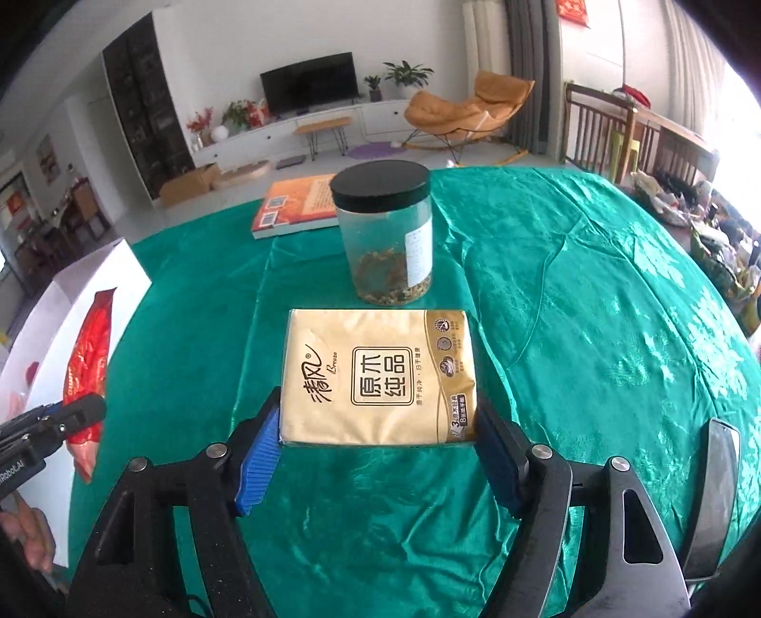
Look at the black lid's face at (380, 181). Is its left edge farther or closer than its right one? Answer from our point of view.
farther

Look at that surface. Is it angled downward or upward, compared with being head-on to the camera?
up

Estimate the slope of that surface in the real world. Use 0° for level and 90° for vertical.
2 degrees

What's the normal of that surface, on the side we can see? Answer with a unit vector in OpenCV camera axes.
x=-0.11, y=-0.66, z=-0.75

